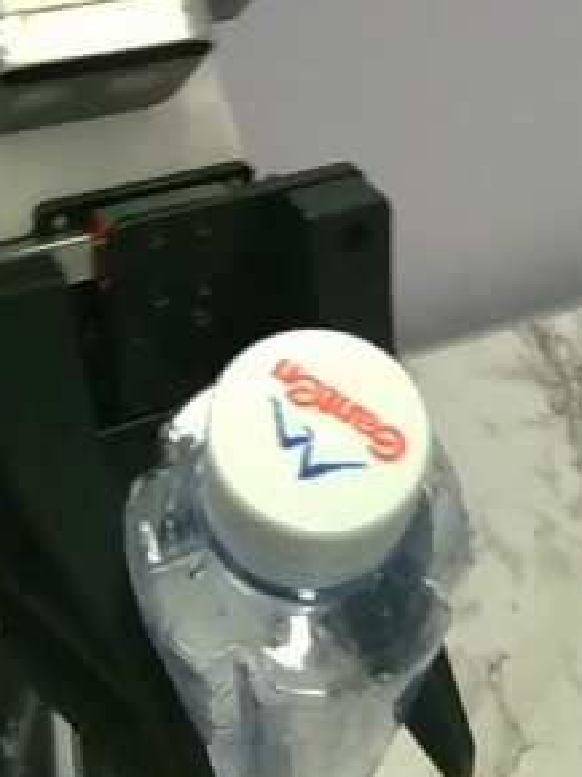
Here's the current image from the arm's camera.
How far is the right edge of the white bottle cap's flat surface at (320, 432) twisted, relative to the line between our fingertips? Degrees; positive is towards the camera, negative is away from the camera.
-9
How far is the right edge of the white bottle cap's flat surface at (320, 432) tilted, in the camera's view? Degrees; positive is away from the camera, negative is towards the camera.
8
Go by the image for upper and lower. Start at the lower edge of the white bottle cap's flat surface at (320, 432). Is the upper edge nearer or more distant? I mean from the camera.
More distant.
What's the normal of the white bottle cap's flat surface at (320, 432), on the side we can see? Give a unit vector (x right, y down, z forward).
x=0.10, y=-0.41, z=-0.91
